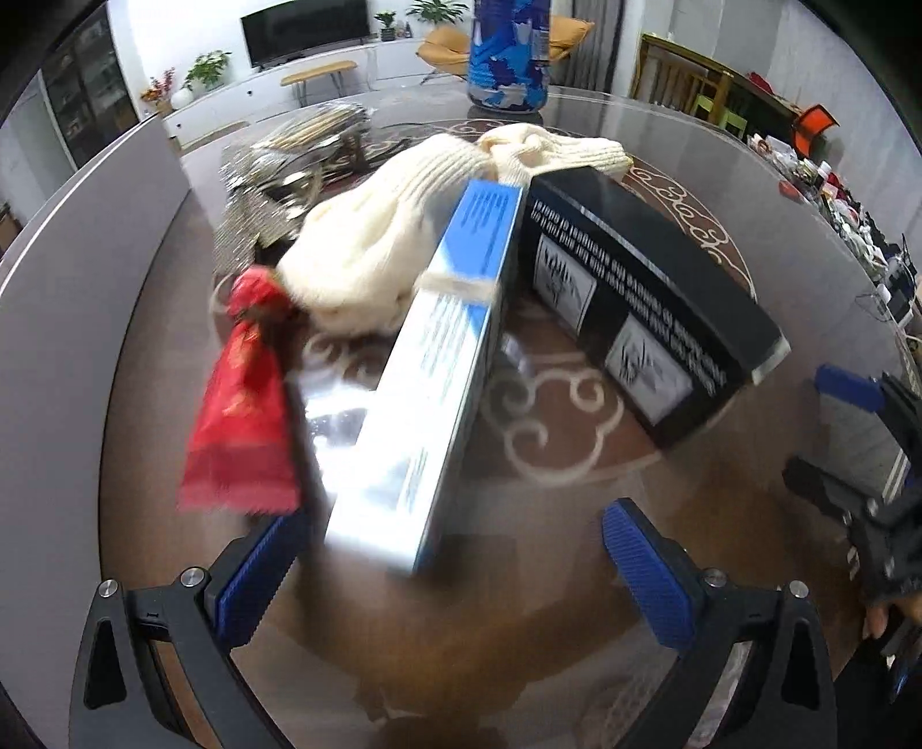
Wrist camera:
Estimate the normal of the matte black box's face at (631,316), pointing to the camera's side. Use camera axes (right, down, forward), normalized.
x=-0.85, y=0.43, z=-0.29
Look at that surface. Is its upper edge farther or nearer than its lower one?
nearer
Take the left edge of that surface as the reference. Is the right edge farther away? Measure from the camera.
no
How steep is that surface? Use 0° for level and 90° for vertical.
89 degrees
